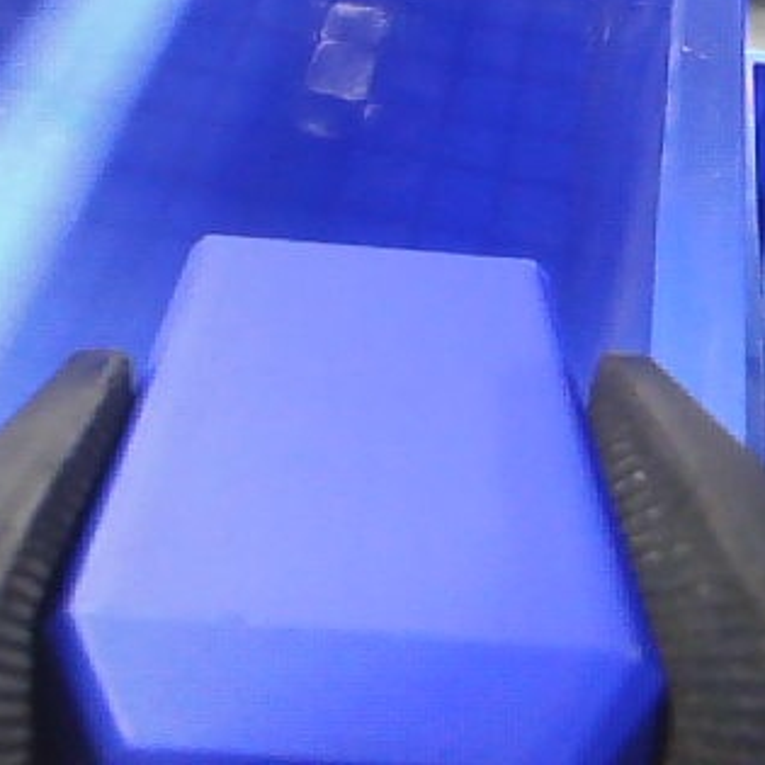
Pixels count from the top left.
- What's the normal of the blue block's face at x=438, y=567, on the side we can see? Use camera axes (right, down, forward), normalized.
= [0.02, -0.82, -0.57]
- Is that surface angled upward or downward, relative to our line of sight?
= Upward
